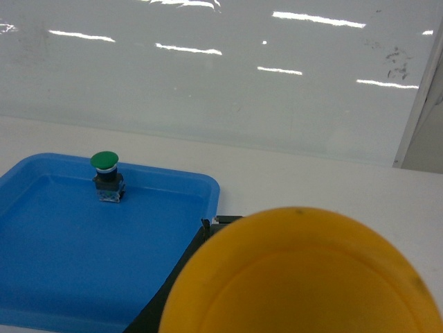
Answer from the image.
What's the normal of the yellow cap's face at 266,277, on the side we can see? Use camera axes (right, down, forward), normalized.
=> [-0.10, -0.64, -0.76]
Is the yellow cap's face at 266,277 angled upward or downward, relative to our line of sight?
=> Upward.
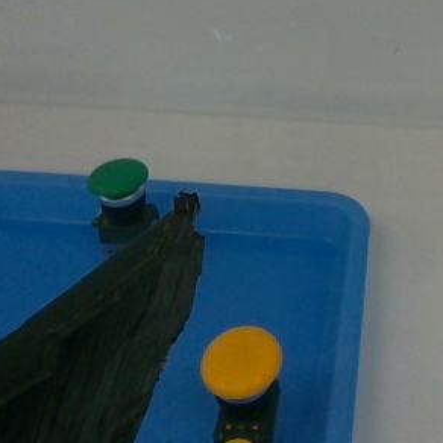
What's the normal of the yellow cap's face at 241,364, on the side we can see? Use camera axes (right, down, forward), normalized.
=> [-0.12, -0.69, -0.72]
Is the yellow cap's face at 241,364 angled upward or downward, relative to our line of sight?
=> Upward.
